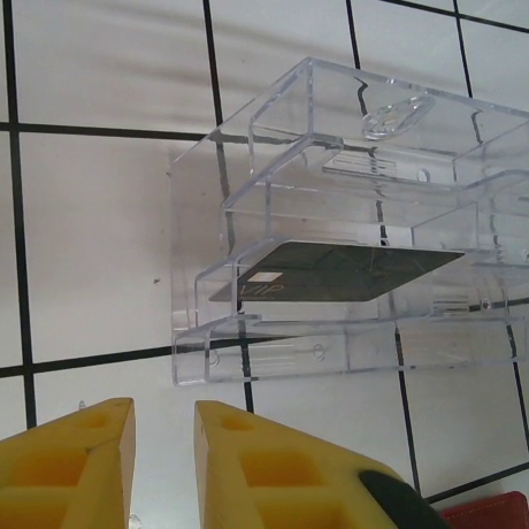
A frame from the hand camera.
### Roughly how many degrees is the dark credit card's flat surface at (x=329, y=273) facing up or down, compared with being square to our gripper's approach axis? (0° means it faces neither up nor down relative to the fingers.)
39° down

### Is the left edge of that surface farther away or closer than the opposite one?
closer

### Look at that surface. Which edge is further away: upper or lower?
lower

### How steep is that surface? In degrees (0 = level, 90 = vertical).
72°

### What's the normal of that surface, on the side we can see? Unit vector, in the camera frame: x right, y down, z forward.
x=0.21, y=0.91, z=-0.36

